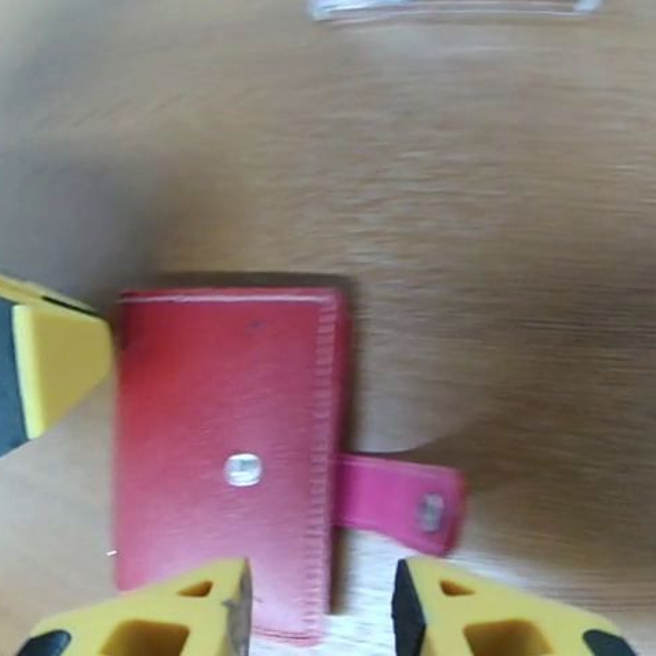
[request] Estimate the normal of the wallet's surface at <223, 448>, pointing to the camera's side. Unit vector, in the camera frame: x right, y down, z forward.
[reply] (-0.35, -0.07, -0.93)
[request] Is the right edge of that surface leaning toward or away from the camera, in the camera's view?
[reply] toward the camera
